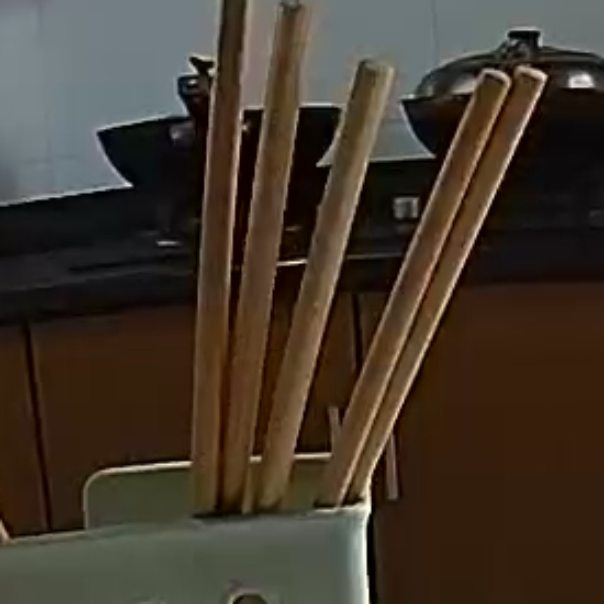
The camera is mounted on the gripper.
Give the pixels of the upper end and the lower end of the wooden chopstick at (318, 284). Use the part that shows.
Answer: (380, 61) and (262, 511)
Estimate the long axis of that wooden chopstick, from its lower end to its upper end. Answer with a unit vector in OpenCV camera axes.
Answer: (0.21, -0.87, -0.46)
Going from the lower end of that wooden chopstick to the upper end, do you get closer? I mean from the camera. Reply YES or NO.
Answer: YES
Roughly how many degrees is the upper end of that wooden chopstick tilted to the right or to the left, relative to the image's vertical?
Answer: 15° right
